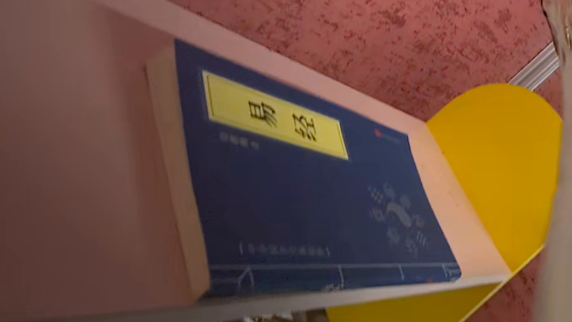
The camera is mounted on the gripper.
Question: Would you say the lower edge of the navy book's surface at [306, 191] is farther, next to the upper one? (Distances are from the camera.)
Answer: no

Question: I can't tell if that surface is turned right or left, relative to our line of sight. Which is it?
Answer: right

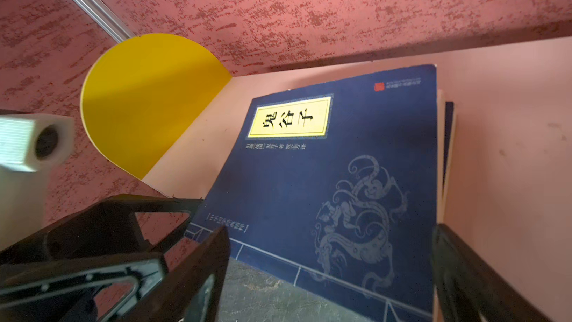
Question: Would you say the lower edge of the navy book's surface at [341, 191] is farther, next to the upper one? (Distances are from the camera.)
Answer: no

